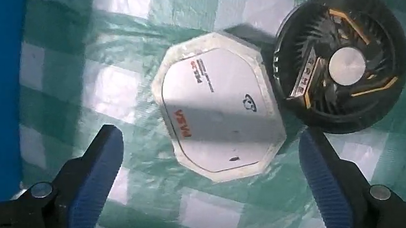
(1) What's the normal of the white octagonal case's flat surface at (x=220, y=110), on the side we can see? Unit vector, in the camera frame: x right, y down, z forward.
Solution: (-0.24, 0.30, -0.93)
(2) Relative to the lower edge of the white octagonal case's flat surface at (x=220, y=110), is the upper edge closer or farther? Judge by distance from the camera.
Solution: Closer.
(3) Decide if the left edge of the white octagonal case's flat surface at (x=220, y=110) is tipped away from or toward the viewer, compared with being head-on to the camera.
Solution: Away.
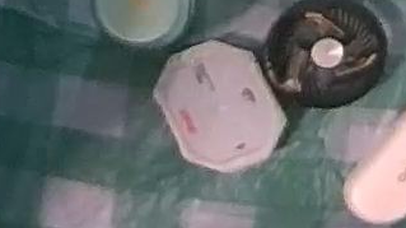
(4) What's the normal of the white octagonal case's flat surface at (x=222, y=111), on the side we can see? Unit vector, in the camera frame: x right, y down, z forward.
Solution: (-0.07, 0.12, -0.99)
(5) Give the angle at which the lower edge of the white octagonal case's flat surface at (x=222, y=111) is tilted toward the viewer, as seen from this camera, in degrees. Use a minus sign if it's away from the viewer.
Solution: -7
